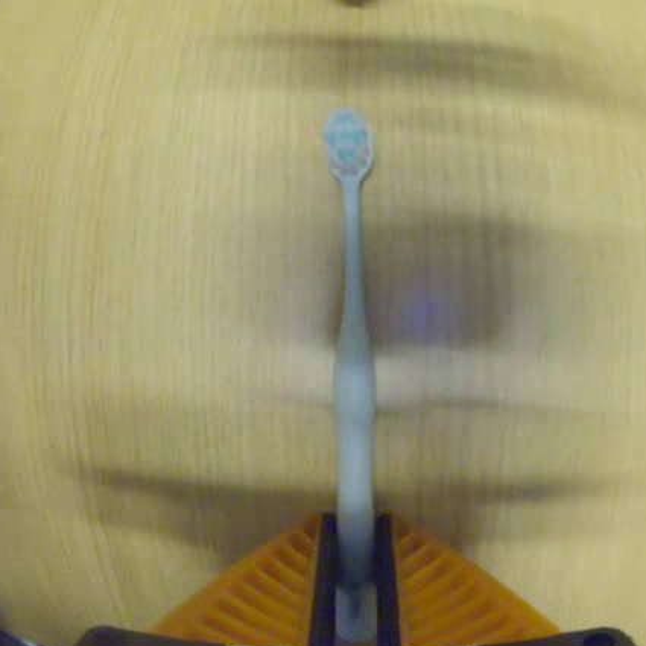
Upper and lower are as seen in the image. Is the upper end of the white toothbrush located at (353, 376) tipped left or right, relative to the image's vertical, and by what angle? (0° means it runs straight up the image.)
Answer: Left by 1 degree.
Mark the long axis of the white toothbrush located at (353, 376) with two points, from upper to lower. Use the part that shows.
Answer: (350, 110) and (358, 640)
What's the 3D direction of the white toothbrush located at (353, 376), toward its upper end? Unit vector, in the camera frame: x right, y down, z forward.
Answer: x=-0.01, y=-1.00, z=0.03
